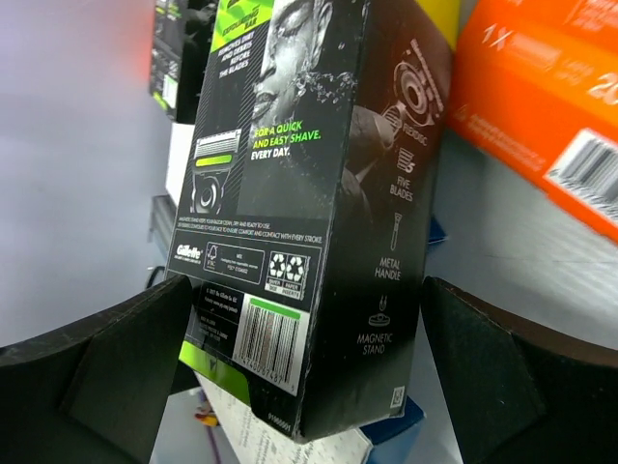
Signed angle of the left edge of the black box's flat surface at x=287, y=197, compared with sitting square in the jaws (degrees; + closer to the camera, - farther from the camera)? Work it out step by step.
Normal (right, down, forward): x=-0.69, y=-0.17, z=-0.70
Line between the fingertips: x=1.00, y=0.00, z=0.01
Result: -45
